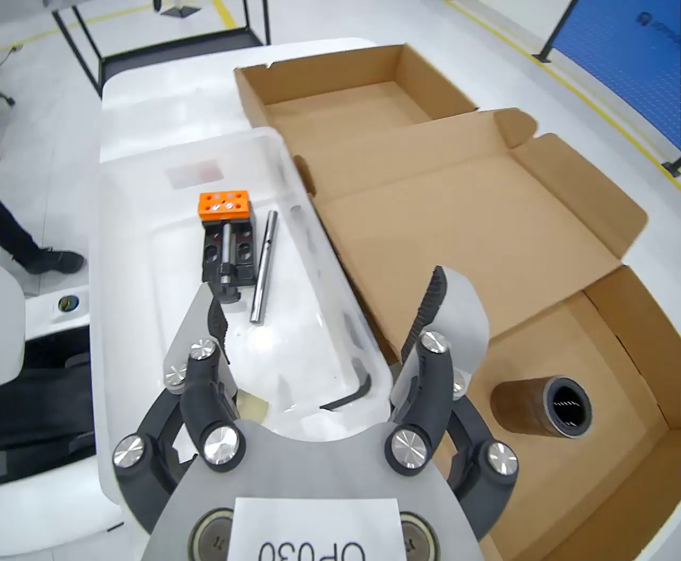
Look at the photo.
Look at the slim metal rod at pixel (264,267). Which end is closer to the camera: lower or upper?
lower
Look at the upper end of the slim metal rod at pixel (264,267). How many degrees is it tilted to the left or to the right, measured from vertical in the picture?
right by 9°
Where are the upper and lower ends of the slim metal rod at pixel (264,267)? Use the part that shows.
(273,210) and (256,324)
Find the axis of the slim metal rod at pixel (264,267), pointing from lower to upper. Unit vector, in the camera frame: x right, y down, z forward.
[0.03, -0.94, 0.33]
